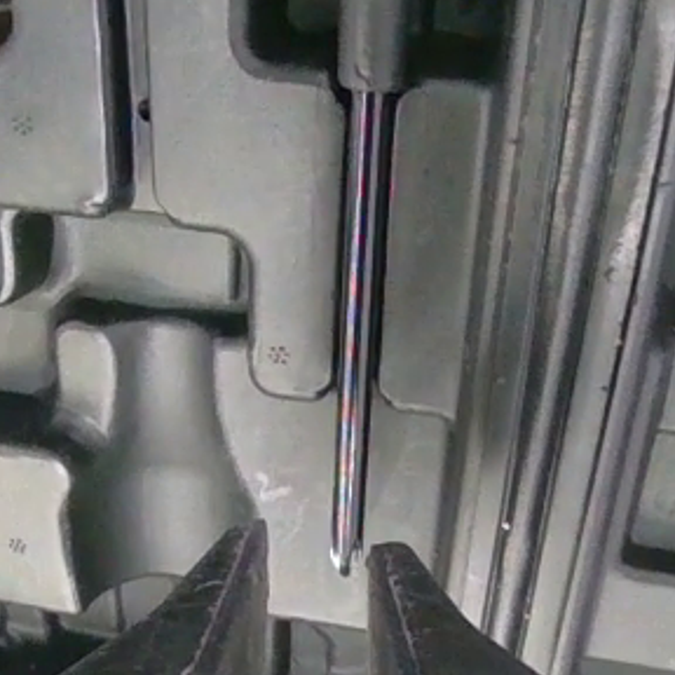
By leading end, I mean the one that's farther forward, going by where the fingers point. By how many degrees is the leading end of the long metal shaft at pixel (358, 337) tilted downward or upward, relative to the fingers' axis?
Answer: 72° up
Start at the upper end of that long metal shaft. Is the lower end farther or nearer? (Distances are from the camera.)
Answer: Farther
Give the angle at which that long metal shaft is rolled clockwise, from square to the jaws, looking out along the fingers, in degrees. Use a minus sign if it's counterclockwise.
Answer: 2
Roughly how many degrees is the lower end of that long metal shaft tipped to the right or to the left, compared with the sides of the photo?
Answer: 3° left
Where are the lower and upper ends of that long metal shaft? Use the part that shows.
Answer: (346, 573) and (370, 92)
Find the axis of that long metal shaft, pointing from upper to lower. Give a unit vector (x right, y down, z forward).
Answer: [-0.03, 0.89, 0.45]
